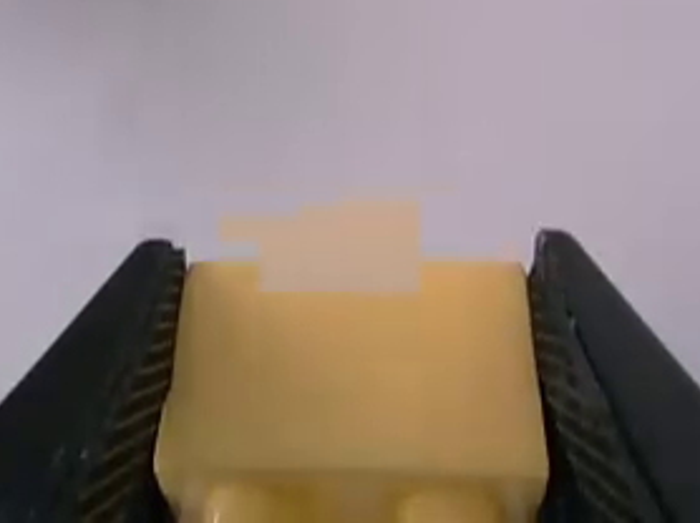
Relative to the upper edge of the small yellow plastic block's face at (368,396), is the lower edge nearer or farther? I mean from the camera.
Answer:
nearer
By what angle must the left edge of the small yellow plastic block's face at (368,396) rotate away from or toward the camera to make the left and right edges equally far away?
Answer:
turn it toward the camera by 5 degrees
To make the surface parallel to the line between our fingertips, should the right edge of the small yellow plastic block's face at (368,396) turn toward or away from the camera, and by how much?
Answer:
turn it away from the camera by 5 degrees
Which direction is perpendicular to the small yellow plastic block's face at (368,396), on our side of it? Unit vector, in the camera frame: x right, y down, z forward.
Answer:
(-0.10, -0.43, -0.90)
